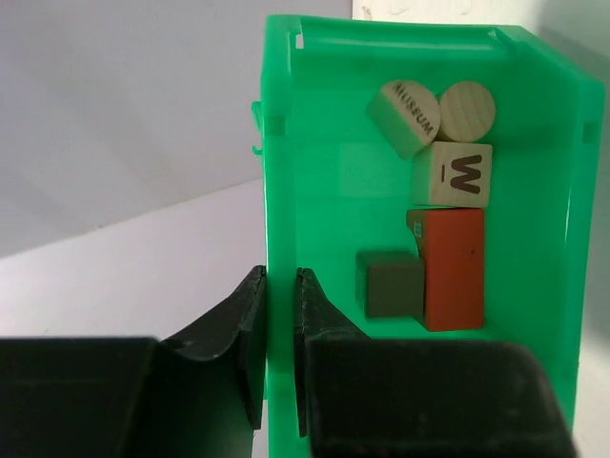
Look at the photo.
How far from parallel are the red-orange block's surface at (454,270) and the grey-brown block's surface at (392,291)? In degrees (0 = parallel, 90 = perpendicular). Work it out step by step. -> Normal (right, down, forward): (0.06, 0.06, -1.00)
Other normal: (0.03, 0.15, -0.99)
Result: 6 degrees
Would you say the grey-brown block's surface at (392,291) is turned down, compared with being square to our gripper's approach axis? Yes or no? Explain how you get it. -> Normal (right, down, forward): (0.03, 0.15, -0.99)
Fingers: (0.00, -0.77, 0.64)
Result: no
